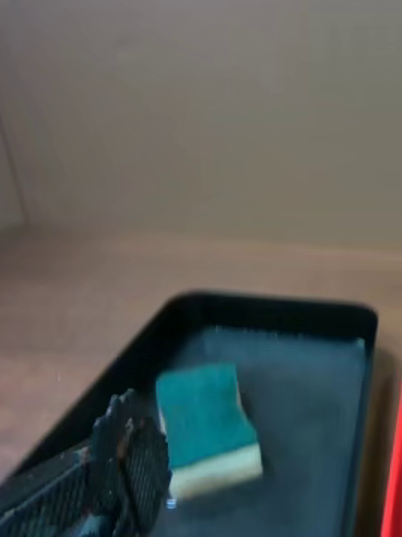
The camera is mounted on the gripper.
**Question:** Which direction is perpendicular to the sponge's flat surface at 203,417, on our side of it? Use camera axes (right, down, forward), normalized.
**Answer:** [-0.12, -0.89, -0.44]

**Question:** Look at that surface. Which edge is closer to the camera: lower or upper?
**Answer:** The lower edge.

